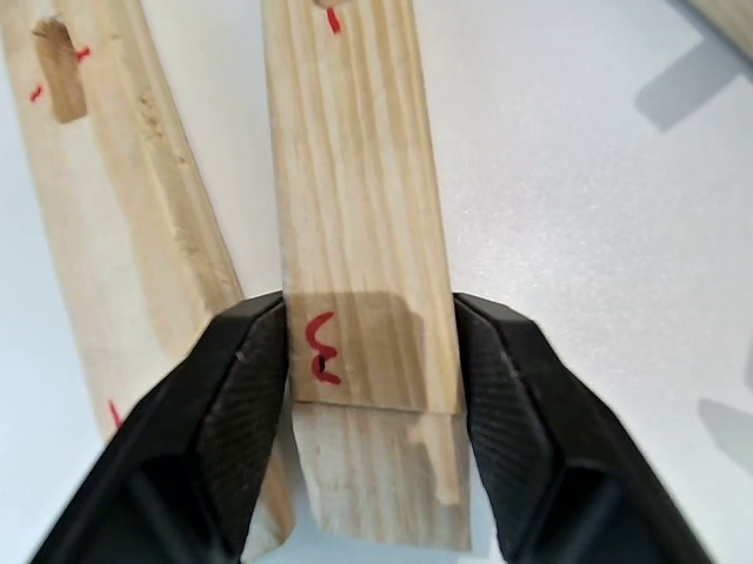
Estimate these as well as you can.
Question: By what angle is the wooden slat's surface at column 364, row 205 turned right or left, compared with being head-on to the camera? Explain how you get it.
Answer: Normal (right, down, forward): [-0.15, -0.11, -0.98]
Result: left by 11°

